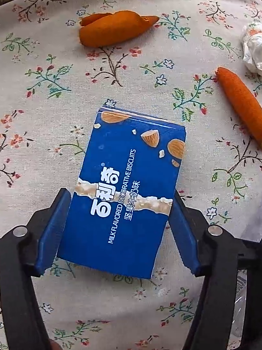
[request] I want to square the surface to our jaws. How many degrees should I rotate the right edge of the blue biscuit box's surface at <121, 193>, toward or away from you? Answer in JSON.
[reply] {"turn": "away", "degrees": 2}
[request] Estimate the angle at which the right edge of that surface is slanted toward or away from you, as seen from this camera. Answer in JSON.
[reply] {"direction": "none", "degrees": 0}
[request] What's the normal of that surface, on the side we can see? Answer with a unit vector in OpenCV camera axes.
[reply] (0.05, -0.07, -1.00)
